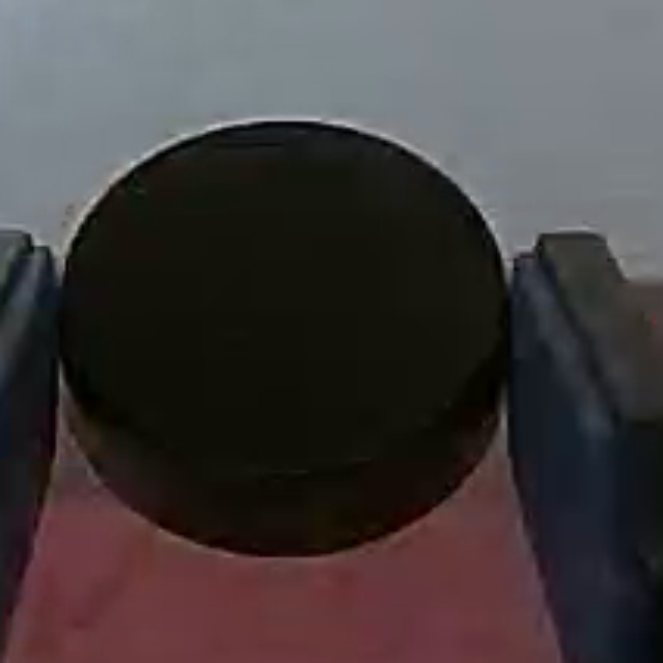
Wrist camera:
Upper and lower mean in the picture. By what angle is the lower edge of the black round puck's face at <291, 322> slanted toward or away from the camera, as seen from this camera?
Toward by 34 degrees.
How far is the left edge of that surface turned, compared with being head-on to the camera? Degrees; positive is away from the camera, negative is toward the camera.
1
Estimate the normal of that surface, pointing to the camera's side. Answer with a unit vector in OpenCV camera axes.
[-0.01, -0.55, -0.83]
